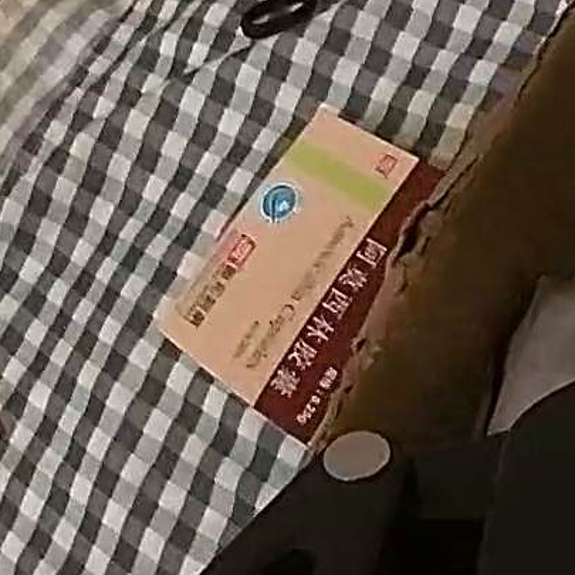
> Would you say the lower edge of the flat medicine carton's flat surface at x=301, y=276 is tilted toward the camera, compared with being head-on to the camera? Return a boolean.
True
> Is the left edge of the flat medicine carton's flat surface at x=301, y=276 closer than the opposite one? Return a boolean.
False
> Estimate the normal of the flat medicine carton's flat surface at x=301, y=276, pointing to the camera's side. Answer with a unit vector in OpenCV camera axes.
(-0.39, -0.45, -0.80)
